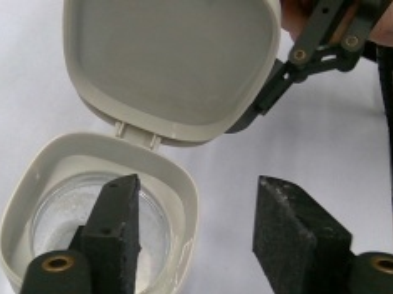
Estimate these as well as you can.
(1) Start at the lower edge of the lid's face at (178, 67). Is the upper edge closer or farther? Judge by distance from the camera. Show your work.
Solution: Normal (right, down, forward): [-0.29, 0.72, -0.63]
Result: closer
